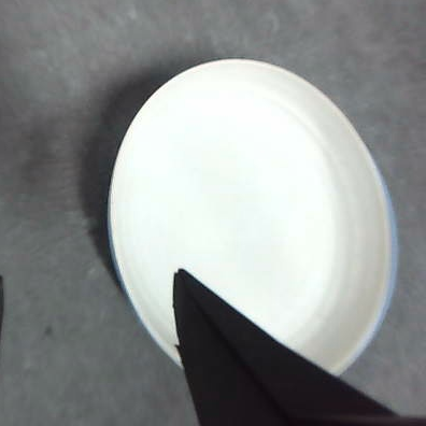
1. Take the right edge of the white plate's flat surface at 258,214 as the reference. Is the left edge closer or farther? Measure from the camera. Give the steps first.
Normal (right, down, forward): (0.48, -0.09, -0.87)
Result: Closer.
